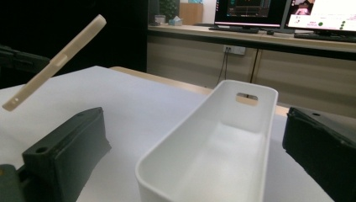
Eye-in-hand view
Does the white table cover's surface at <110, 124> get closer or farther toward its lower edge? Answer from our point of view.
closer

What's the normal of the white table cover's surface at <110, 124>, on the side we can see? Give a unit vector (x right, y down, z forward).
(0.03, -0.89, -0.45)

